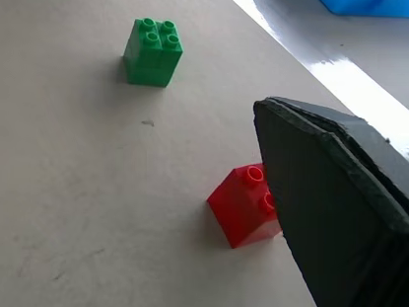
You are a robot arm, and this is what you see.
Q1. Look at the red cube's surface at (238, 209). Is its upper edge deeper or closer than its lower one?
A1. closer

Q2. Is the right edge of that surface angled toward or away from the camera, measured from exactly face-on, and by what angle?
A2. 50° toward

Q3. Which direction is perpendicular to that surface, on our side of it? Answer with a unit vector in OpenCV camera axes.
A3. x=-0.79, y=0.17, z=-0.59

